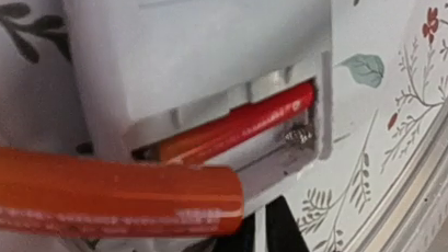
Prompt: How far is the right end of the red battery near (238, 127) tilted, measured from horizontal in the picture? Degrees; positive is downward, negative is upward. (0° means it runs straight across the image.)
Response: -24

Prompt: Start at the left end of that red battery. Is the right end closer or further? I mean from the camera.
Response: further

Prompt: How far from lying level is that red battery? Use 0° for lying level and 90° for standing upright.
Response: 1°

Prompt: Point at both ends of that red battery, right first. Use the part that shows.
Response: (318, 89) and (156, 162)

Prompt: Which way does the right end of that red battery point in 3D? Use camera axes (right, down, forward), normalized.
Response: [0.82, -0.36, 0.45]

